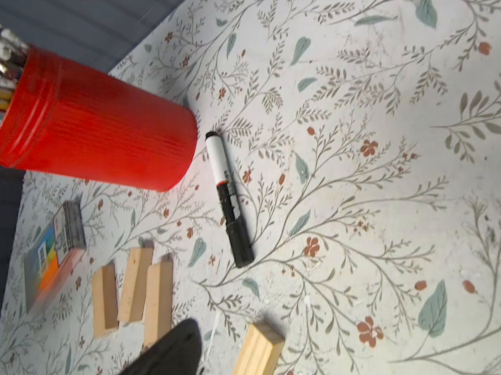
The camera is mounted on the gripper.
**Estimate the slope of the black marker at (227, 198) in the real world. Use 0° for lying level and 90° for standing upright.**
1°

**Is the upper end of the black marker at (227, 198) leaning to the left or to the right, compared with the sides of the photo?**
to the left

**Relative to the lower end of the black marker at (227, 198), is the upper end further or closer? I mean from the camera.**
further

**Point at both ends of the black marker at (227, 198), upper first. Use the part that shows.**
(210, 131) and (244, 266)

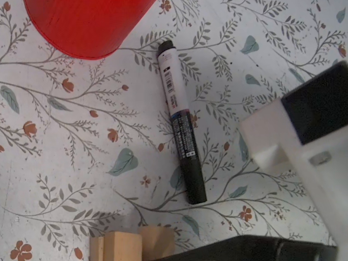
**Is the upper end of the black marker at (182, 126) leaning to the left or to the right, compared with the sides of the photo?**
to the left

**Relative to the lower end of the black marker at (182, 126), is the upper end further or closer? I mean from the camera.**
further

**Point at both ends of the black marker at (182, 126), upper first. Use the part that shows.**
(164, 41) and (198, 204)

